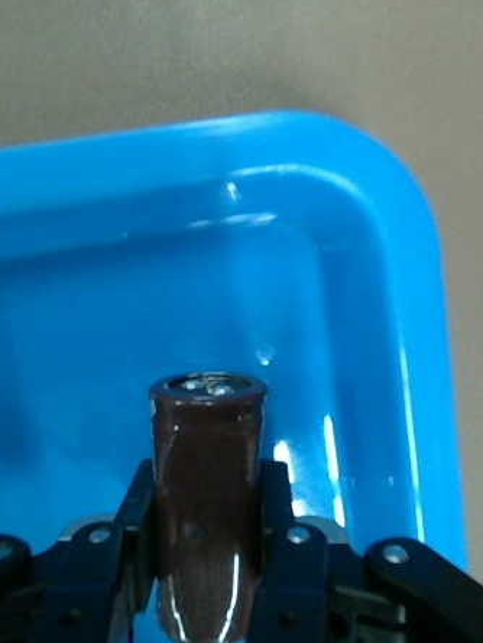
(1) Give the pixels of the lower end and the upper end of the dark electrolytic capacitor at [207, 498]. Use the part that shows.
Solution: [212, 642] and [203, 373]
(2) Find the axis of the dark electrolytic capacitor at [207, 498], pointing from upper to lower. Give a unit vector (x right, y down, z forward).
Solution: (0.03, 0.99, 0.13)
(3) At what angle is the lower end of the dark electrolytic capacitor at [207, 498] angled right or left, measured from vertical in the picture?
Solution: 2 deg right
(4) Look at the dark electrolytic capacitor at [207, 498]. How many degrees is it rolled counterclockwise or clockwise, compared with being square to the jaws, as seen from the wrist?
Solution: 0 deg
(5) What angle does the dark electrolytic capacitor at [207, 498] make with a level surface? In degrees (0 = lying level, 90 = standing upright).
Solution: 3 deg
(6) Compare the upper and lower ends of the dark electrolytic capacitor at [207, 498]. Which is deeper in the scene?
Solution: the lower end
